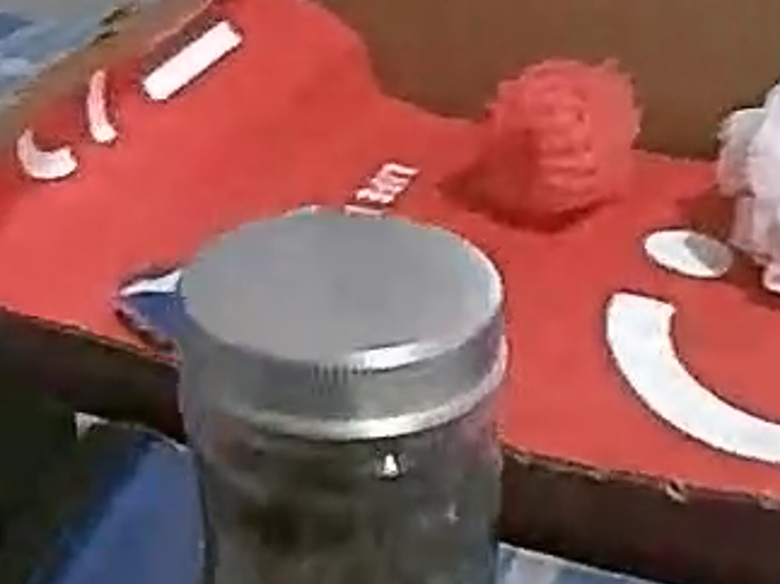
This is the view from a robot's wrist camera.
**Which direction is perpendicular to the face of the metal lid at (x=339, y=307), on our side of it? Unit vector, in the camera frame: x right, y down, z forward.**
[0.00, -0.88, -0.48]

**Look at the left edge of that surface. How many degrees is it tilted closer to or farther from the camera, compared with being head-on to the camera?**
farther by 1°

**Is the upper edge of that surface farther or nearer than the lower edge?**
farther

